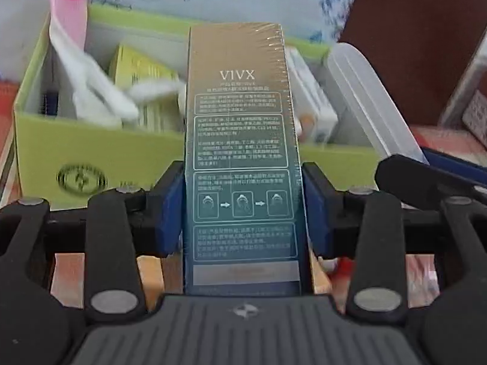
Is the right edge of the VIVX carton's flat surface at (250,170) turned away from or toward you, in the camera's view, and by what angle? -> 3 degrees toward me.
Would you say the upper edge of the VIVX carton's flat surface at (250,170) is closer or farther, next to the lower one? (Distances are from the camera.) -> Farther.
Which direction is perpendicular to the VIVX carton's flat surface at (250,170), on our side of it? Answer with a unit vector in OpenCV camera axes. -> x=-0.06, y=-0.45, z=-0.89
